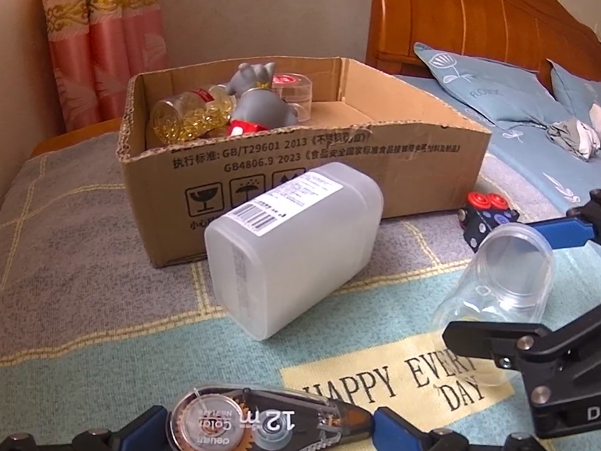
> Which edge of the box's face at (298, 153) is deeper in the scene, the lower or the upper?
Lower
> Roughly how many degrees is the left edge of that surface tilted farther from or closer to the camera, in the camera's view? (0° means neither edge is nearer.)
Closer by 24°
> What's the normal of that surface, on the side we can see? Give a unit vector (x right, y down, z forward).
(0.38, 0.57, -0.73)
